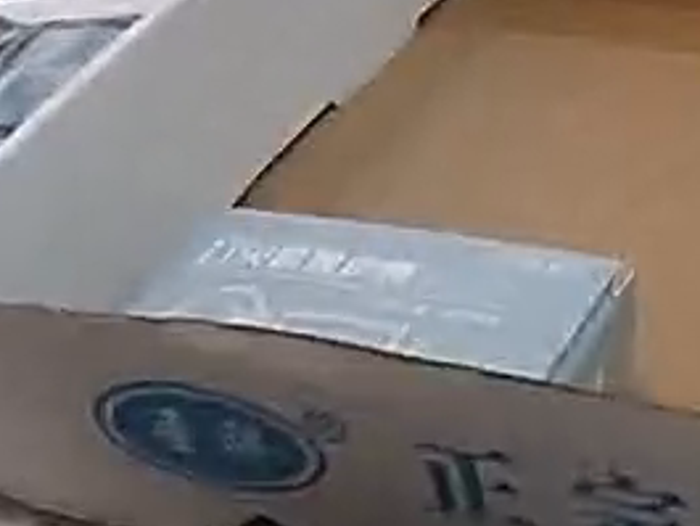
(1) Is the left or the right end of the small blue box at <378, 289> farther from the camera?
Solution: Left
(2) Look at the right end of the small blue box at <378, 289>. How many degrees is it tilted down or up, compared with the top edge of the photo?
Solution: Down by 8 degrees
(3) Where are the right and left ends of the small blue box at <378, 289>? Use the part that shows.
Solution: <622, 328> and <133, 260>
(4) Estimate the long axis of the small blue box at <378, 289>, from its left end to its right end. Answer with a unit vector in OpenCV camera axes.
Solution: [0.88, 0.12, -0.45]
